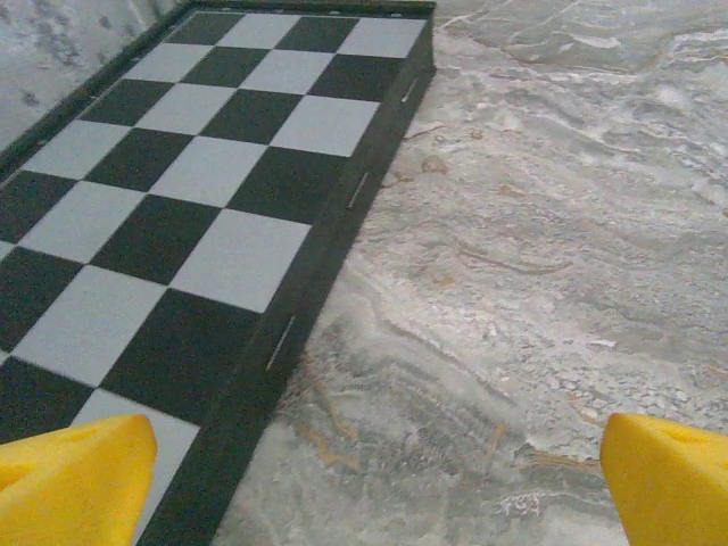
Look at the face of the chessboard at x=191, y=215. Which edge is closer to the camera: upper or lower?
Lower.
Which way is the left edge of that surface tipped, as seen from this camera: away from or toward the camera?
Away.
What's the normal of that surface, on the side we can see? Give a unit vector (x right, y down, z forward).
[-0.13, -0.58, -0.80]
